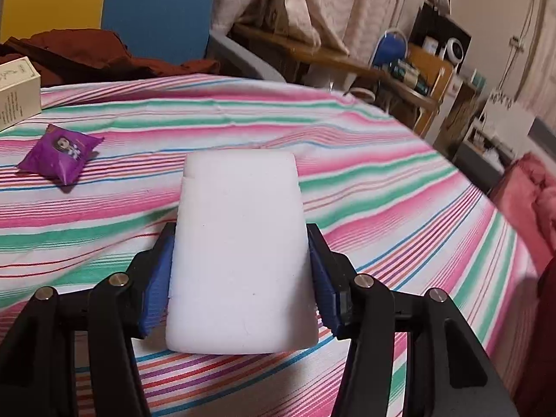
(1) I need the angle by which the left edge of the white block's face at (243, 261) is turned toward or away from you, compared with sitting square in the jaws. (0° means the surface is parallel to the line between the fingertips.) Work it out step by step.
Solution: Normal (right, down, forward): [0.11, -0.46, -0.88]
Line between the fingertips: [0.99, -0.01, 0.14]
Result: away by 1 degree
